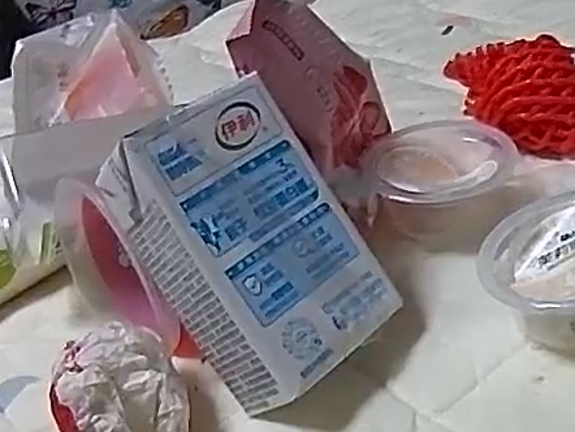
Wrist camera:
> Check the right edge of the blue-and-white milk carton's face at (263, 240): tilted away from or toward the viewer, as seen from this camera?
Away.
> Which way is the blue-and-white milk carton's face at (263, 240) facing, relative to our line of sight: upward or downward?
Up.
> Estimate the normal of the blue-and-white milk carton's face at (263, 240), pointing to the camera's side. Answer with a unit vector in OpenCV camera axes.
x=0.44, y=-0.32, z=-0.84
